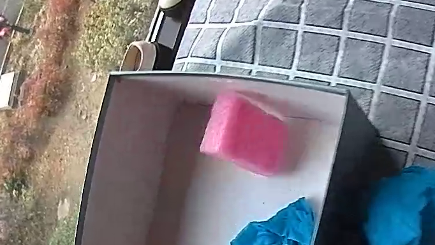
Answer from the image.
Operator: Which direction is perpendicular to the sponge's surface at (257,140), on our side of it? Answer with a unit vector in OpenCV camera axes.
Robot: (0.66, 0.08, -0.74)
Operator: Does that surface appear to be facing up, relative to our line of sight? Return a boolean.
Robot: False
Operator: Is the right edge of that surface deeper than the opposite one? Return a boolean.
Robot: True
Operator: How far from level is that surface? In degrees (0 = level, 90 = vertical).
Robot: 76°
